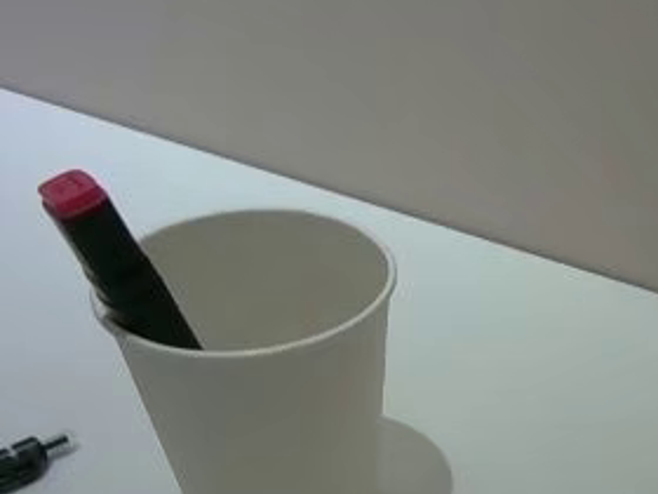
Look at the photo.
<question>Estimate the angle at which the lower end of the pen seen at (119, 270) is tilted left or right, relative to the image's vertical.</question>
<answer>right by 35 degrees</answer>
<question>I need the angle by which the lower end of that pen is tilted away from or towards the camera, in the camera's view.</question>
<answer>away by 34 degrees</answer>
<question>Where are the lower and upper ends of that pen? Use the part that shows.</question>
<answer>(180, 357) and (54, 176)</answer>
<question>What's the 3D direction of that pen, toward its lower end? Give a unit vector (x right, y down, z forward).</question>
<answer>(0.31, 0.74, 0.59)</answer>
